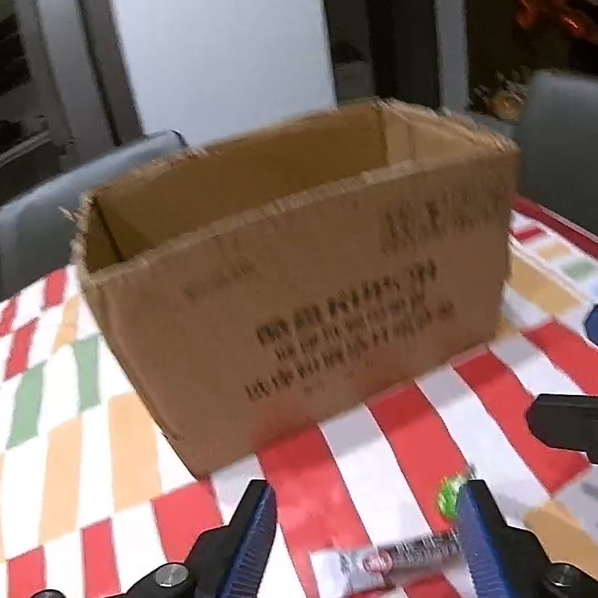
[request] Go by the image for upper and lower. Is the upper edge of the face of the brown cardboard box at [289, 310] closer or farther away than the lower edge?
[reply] Closer
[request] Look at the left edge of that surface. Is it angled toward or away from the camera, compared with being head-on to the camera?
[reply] Toward
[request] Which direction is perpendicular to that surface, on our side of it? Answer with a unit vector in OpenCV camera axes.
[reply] x=0.37, y=0.51, z=-0.77
